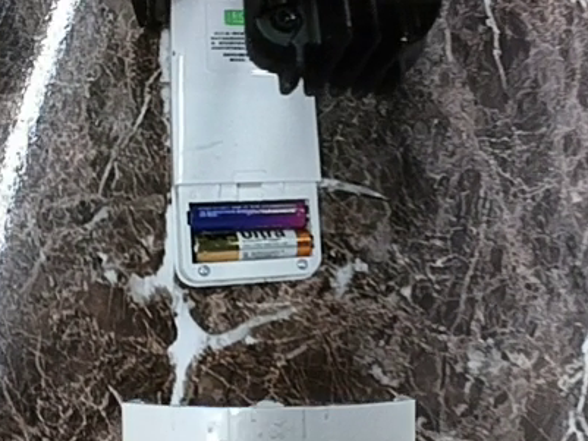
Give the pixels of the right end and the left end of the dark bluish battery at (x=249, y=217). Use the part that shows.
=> (x=308, y=215) and (x=189, y=219)
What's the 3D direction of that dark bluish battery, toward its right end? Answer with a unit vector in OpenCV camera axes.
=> [0.95, -0.03, 0.32]
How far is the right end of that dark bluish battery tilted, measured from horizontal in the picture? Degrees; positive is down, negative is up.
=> -2
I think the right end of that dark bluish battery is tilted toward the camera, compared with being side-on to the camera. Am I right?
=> no
